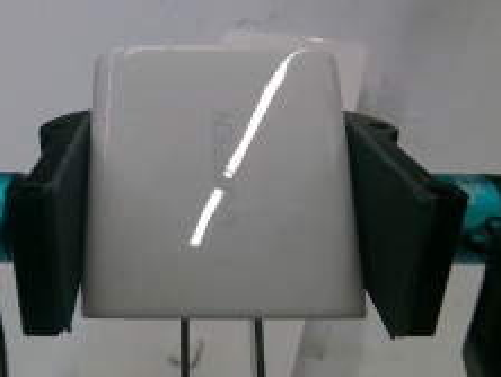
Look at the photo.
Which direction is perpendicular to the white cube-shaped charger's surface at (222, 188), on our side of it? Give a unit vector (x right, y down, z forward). x=0.09, y=-0.24, z=-0.97
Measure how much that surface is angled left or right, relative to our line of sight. Right by 2 degrees.
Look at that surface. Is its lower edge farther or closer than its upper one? Closer.
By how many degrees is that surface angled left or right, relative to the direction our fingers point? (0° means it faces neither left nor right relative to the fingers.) Left by 5 degrees.
